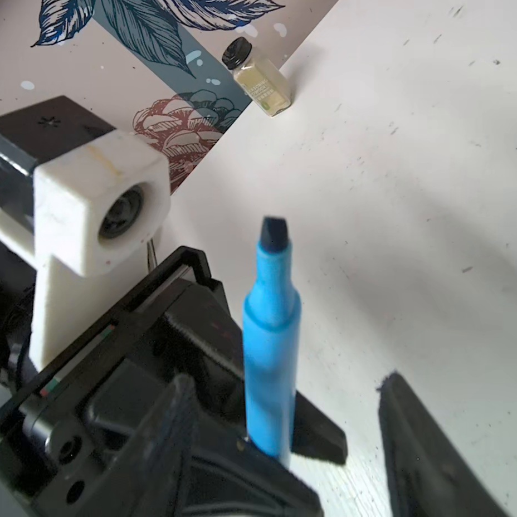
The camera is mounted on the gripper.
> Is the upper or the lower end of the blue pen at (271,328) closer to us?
The upper end
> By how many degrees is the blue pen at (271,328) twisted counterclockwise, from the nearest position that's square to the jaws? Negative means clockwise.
-2
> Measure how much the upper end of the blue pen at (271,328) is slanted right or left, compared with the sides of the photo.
Right by 1°
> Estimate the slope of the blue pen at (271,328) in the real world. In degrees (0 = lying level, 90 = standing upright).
47°
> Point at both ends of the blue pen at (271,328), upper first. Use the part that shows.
(273,217) and (268,465)
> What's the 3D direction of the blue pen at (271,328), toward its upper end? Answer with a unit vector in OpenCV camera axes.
x=-0.01, y=-0.74, z=-0.67
